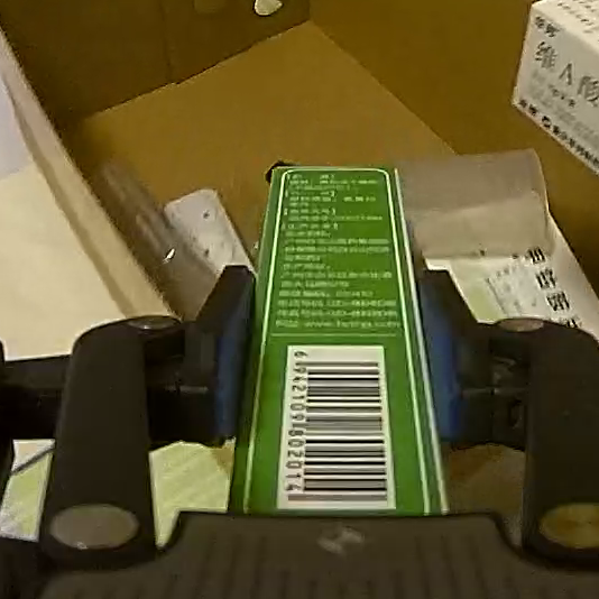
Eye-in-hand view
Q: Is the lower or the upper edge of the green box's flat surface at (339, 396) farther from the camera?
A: upper
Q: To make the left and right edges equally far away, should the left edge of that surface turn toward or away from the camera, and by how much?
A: turn it 4° toward the camera
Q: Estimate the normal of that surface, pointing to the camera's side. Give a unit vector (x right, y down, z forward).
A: [-0.08, -0.68, -0.73]
